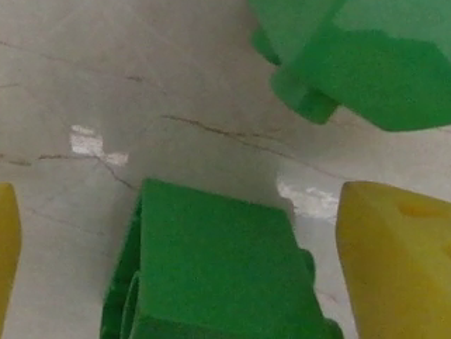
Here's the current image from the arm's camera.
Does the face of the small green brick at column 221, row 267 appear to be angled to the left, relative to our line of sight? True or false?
false
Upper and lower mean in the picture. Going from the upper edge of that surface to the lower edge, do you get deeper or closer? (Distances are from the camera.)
closer
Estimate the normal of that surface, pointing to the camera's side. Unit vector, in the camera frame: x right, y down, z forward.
(0.31, -0.80, -0.52)
